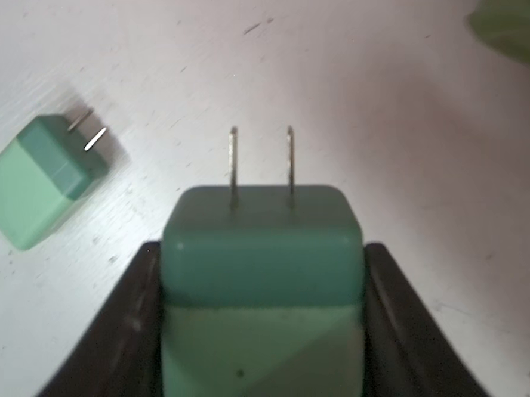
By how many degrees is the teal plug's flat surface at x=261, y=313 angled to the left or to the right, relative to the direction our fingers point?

right by 1 degree

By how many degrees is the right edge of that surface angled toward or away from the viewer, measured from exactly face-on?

toward by 2 degrees

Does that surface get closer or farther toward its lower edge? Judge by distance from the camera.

farther

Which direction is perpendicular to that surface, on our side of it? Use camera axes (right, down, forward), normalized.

[-0.02, 0.33, -0.94]

